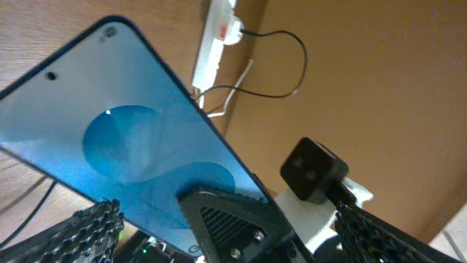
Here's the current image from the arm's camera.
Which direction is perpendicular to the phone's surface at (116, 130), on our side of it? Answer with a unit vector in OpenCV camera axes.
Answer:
x=0.38, y=0.48, z=-0.79
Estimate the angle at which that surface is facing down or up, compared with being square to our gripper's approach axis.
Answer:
5 degrees down
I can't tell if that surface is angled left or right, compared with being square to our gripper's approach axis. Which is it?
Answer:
right
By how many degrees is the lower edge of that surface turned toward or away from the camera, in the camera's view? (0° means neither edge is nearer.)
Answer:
28 degrees away
